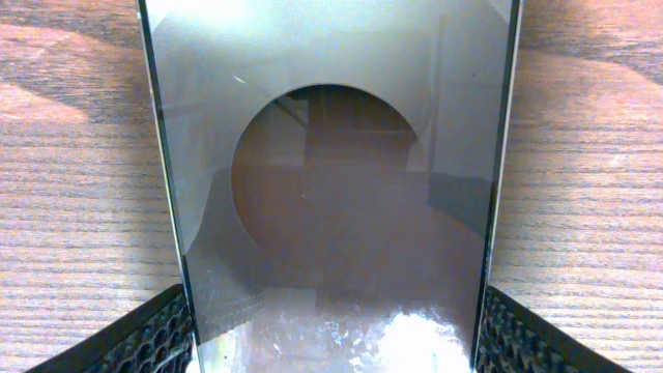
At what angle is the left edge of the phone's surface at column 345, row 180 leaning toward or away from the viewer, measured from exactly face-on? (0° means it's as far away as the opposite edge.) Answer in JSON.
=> {"direction": "toward", "degrees": 3}
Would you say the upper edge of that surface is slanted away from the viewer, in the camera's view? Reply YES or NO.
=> NO
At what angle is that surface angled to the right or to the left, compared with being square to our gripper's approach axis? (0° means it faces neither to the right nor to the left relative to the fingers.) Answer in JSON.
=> {"direction": "right", "degrees": 1}
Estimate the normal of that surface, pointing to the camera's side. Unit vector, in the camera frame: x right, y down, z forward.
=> [0.00, 0.26, -0.97]
